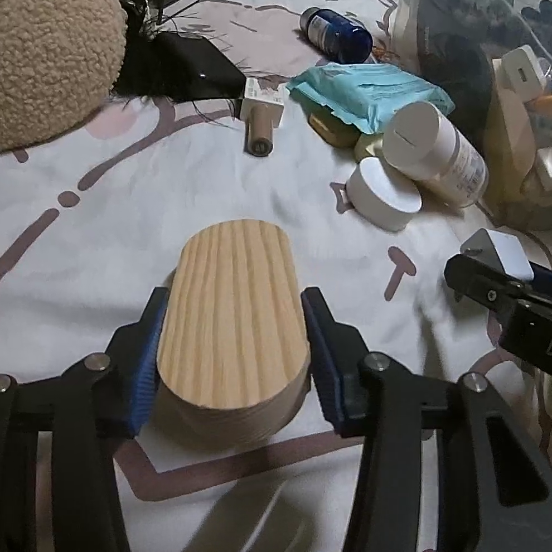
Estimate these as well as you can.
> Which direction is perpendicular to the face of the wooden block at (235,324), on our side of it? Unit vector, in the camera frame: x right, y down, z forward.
x=0.08, y=-0.65, z=-0.76
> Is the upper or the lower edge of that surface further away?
Upper.
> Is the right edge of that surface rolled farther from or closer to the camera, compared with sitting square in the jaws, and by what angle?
1 degree closer.
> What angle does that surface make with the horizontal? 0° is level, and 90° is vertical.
16 degrees.
